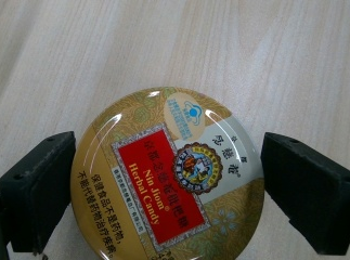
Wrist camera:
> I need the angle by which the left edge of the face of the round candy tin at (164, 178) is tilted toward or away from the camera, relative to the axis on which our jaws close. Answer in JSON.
{"direction": "toward", "degrees": 2}
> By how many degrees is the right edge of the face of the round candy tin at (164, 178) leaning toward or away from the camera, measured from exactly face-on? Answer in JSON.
{"direction": "away", "degrees": 6}
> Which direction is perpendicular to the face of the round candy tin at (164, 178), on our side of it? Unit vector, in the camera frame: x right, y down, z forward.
[0.16, -0.16, -0.98]
